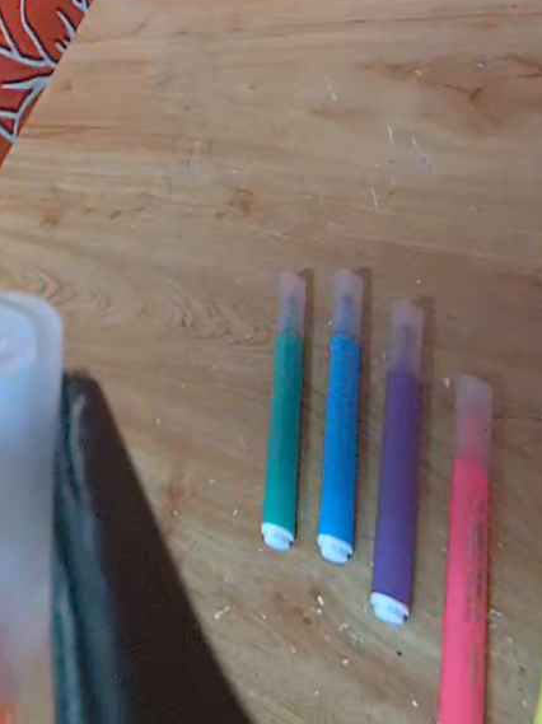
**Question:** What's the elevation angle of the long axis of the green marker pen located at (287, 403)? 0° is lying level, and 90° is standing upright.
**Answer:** 1 degree.

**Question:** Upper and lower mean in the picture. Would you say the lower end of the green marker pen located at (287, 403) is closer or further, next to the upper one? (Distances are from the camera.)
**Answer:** Closer.

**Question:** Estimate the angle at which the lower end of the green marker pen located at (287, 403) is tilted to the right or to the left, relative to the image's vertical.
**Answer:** To the left by 3 degrees.

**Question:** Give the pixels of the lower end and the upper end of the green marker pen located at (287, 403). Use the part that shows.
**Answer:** (278, 551) and (294, 271)

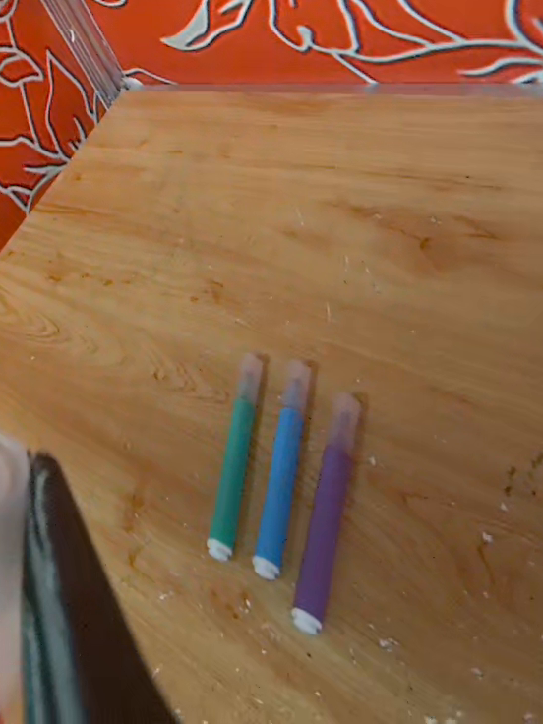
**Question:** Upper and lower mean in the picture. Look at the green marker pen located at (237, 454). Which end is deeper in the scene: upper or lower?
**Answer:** The upper end.

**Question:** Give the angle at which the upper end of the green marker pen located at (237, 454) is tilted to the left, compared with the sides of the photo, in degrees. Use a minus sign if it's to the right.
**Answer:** -10

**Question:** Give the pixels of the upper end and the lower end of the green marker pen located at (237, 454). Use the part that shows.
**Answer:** (254, 356) and (218, 560)

